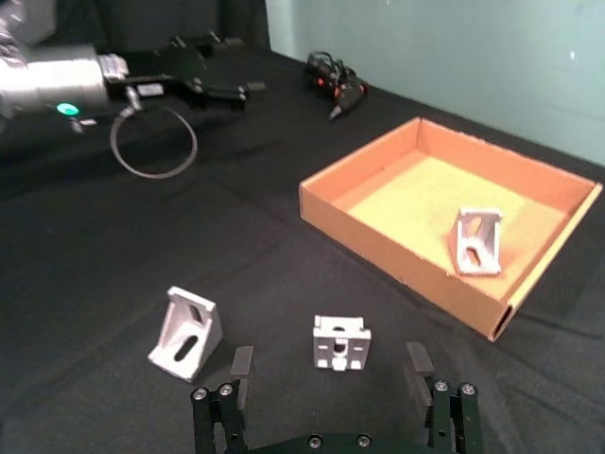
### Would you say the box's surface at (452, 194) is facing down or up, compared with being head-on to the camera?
up

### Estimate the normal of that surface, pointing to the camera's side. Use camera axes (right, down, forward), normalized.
[0.00, -0.75, -0.67]

